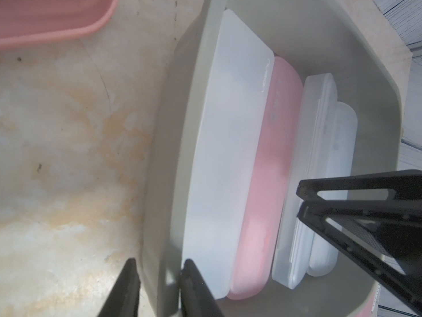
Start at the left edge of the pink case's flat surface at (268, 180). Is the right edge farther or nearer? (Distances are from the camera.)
farther

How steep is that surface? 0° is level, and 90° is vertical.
3 deg

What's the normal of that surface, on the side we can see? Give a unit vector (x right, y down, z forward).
x=0.75, y=0.12, z=-0.66

